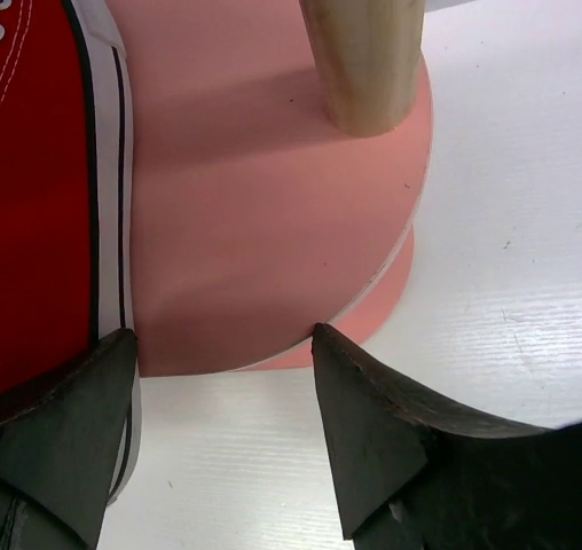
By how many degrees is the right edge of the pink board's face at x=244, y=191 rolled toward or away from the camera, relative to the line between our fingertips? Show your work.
Normal (right, down, forward): [-0.10, -0.13, -0.99]
Line between the fingertips: [0.99, -0.01, 0.11]
Result: 12° toward the camera.
